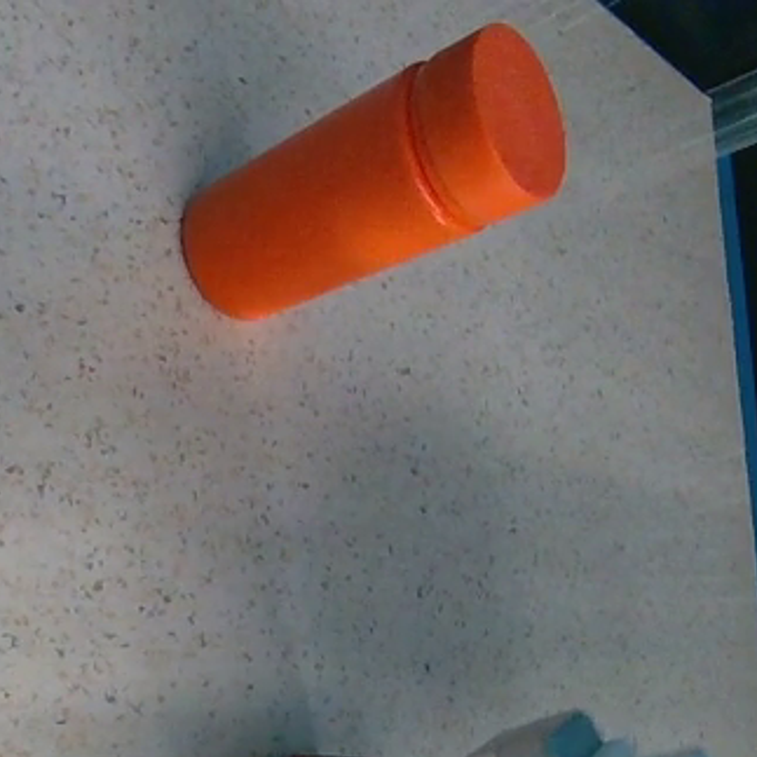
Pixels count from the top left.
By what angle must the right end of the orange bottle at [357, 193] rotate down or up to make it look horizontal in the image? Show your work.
Ends: right [554, 96]; left [191, 274]
Result: Turn it 26° down.
